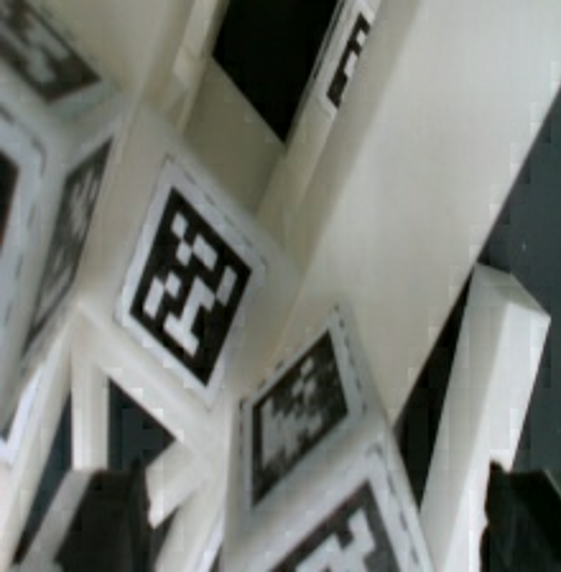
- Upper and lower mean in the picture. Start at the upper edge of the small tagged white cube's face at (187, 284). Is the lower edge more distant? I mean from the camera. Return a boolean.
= True
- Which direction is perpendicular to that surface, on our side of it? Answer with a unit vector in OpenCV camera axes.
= x=0.03, y=0.36, z=-0.93
